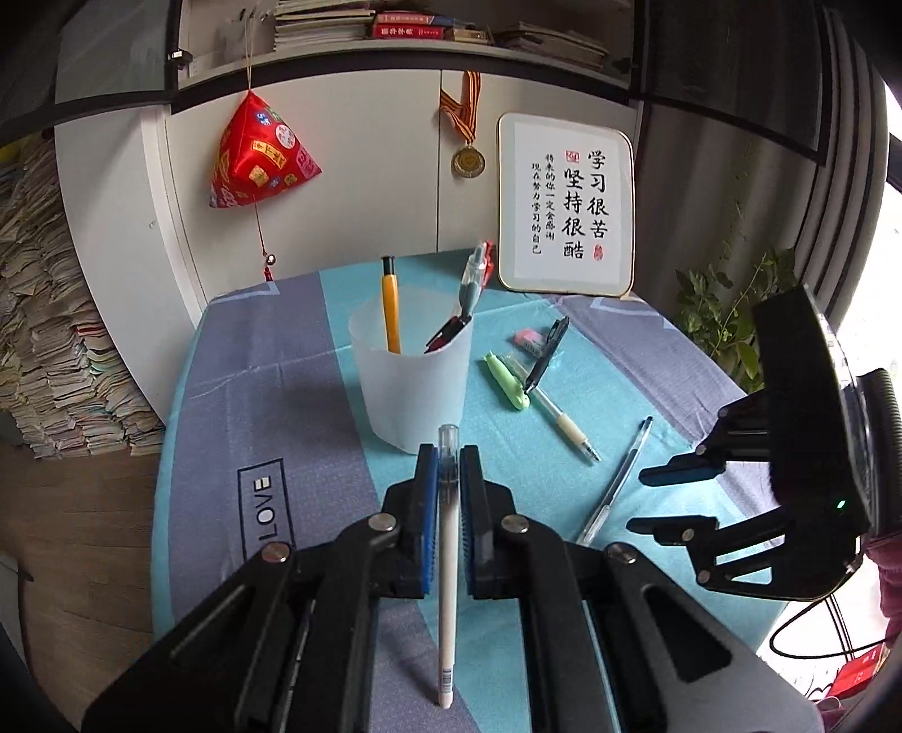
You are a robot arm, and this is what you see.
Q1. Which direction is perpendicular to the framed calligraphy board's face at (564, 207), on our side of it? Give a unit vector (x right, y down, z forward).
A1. x=0.05, y=0.29, z=-0.96

